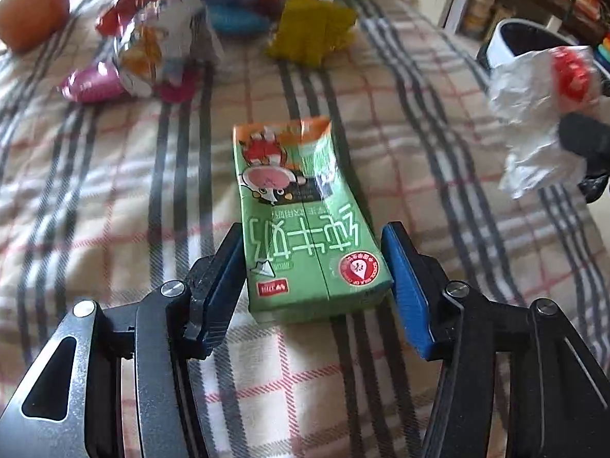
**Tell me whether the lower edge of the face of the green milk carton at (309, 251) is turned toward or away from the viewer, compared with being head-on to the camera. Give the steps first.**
Normal (right, down, forward): x=0.04, y=-0.58, z=-0.82
Result: Toward the viewer

